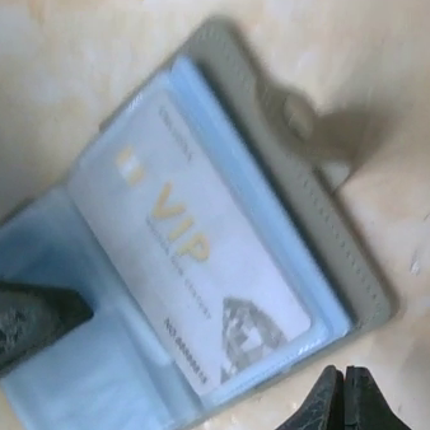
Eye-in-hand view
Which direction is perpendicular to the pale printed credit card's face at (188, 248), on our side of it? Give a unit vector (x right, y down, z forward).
[-0.57, 0.09, -0.82]

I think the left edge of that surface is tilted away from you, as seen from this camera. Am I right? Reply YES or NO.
YES

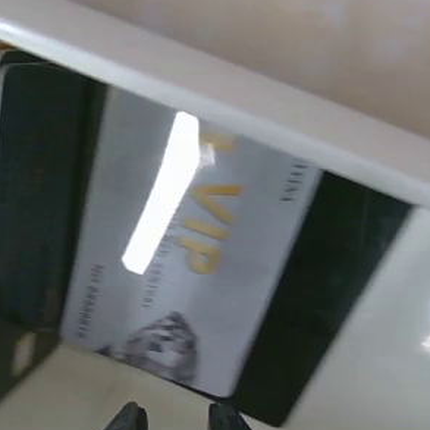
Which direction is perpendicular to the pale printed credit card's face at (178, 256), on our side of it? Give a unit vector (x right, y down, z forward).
[-0.17, 0.26, -0.95]

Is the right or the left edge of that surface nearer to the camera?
Right

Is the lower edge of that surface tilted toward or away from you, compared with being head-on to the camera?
Away

